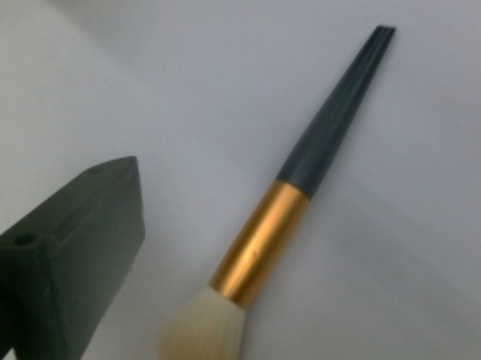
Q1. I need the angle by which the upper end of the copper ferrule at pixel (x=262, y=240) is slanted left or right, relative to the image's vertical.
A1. 31 degrees right

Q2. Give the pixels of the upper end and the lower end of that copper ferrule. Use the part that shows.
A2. (x=294, y=187) and (x=227, y=298)

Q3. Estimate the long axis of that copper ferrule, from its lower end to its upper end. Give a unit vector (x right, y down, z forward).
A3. x=0.54, y=-0.81, z=0.22

